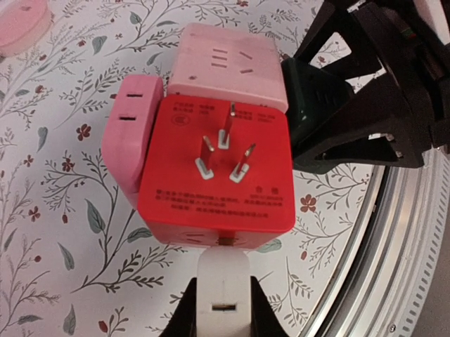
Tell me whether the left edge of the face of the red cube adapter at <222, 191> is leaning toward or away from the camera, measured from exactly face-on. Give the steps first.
Normal (right, down, forward): (0.19, -0.43, -0.89)
Result: Toward.
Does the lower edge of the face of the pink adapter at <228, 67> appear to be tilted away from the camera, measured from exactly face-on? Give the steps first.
Normal (right, down, forward): (0.20, -0.43, -0.88)
Result: No.
